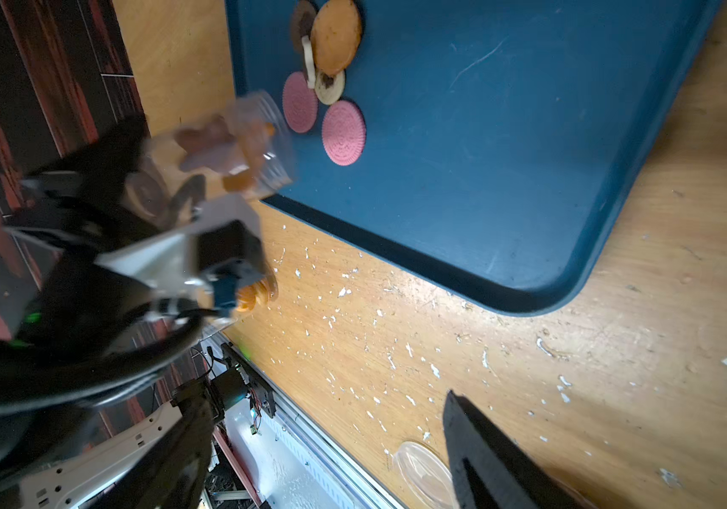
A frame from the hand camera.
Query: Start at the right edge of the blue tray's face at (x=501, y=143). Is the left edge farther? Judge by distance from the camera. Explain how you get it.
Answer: Normal (right, down, forward): (-0.63, 0.32, -0.71)
Result: Yes
